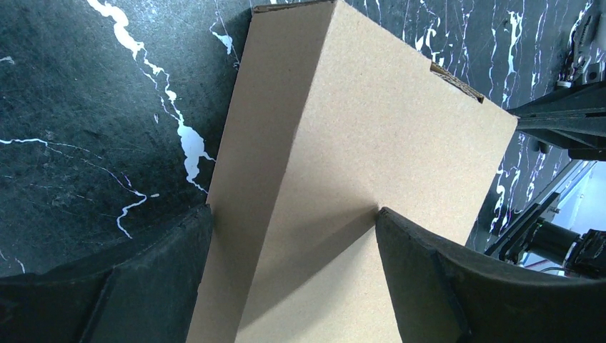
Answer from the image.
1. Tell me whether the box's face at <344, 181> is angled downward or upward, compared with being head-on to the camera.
Downward.
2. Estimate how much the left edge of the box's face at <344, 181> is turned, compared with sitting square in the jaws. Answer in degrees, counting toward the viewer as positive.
34
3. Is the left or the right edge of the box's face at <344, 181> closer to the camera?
The left edge.
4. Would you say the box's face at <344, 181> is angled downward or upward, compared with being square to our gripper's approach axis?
Upward.
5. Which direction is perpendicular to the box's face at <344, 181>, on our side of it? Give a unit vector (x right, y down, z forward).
[0.57, 0.33, -0.75]
